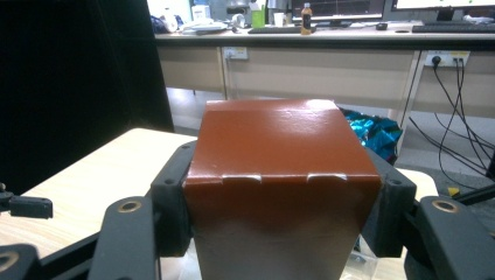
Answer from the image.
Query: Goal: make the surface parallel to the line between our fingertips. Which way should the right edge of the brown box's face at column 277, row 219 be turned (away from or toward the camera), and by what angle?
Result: turn it toward the camera by 2 degrees
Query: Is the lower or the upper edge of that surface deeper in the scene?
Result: lower
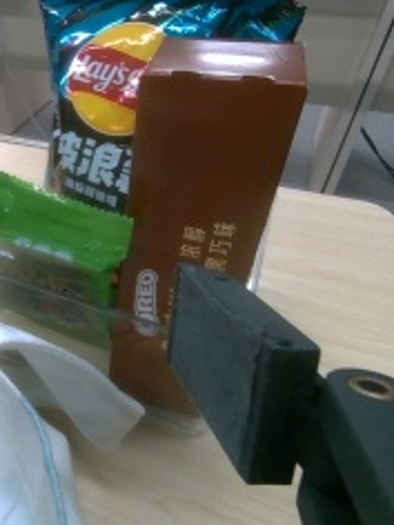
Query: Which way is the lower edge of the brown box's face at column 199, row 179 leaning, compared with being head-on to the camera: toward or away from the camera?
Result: away
